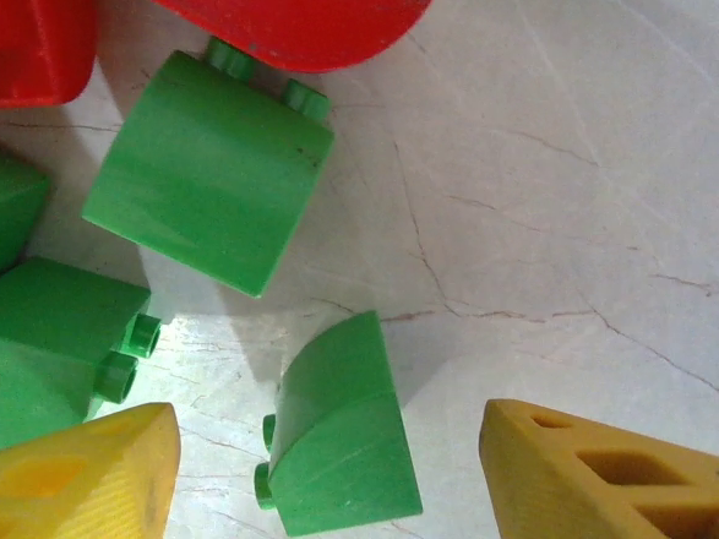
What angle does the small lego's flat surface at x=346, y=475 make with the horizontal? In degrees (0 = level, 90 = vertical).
0 degrees.

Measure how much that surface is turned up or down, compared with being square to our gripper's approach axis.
7 degrees up.

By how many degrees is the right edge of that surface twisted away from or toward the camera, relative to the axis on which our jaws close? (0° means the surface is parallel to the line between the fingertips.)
0 degrees.

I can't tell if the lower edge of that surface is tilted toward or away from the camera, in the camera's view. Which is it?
Away from the camera.

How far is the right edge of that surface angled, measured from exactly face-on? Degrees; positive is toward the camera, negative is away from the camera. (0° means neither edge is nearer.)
-3

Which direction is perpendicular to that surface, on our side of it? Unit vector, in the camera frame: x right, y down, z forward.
x=0.07, y=0.38, z=-0.92

